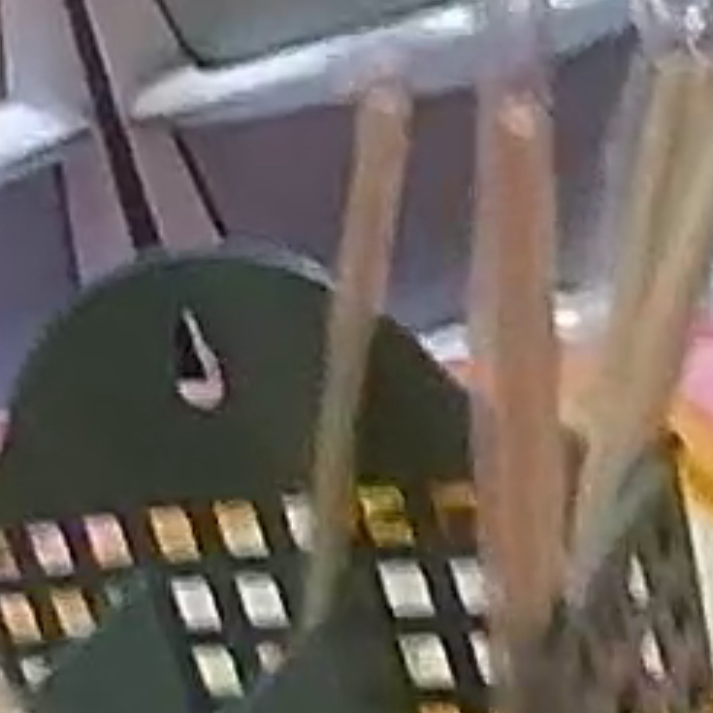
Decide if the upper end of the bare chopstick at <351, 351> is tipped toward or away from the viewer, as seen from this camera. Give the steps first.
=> Ends: upper <392, 74>; lower <317, 631>
Axis, lower to upper (right, down, forward): [0.12, -0.95, -0.30]
Result: toward the viewer
